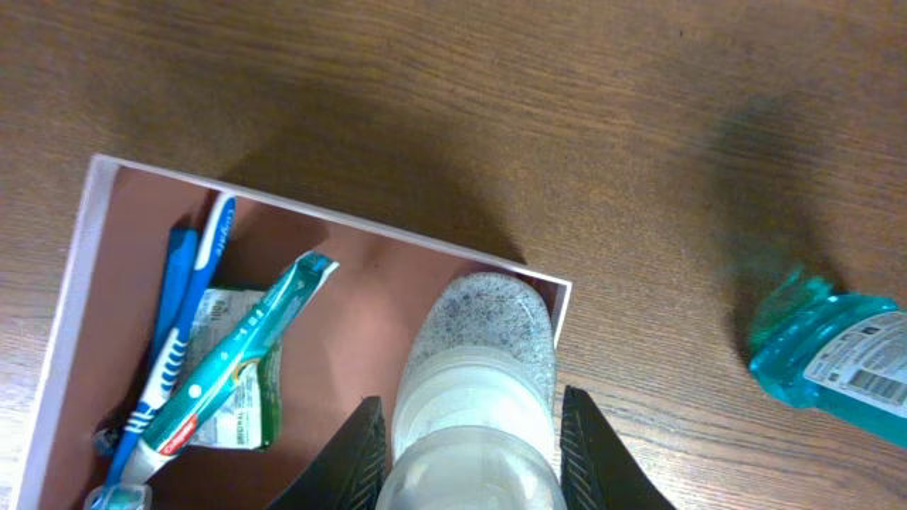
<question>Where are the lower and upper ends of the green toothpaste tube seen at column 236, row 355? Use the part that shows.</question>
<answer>column 125, row 483 and column 325, row 254</answer>
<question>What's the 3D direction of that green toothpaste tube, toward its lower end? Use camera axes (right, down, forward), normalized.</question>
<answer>x=-0.65, y=0.76, z=-0.08</answer>
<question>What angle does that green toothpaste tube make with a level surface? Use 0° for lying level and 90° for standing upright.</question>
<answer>5 degrees</answer>
